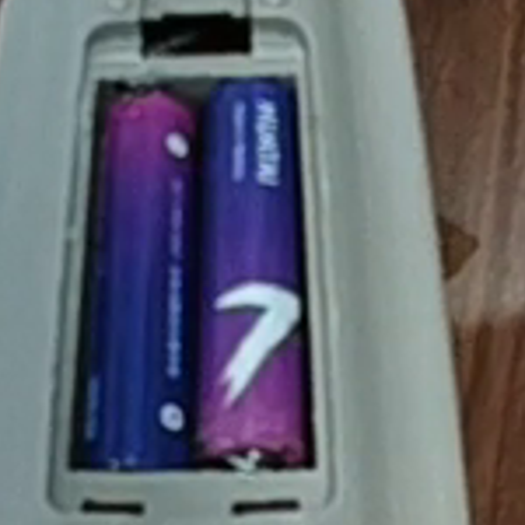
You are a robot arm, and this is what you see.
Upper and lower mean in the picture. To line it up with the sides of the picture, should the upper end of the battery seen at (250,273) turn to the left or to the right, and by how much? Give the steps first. Ends: upper (254,78); lower (244,467)
Result: turn it to the left by 2°
